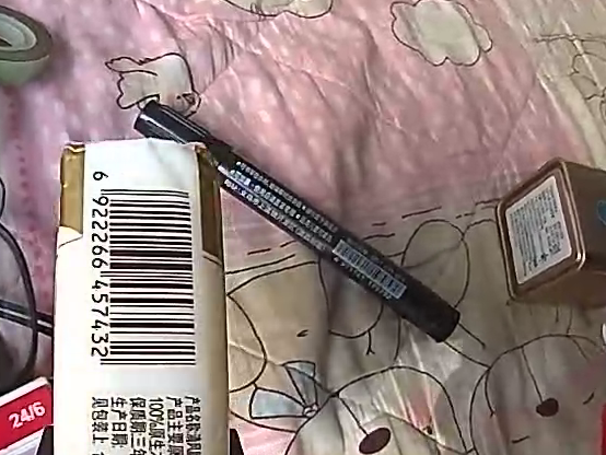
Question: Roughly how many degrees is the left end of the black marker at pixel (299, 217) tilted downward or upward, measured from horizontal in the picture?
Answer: up by 37 deg

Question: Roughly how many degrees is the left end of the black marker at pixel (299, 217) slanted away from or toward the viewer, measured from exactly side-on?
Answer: toward by 2 deg

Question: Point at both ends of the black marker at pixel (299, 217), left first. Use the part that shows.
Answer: (143, 104) and (450, 335)

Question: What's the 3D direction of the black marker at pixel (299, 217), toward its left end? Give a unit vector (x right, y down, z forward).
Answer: x=-0.80, y=-0.60, z=-0.04

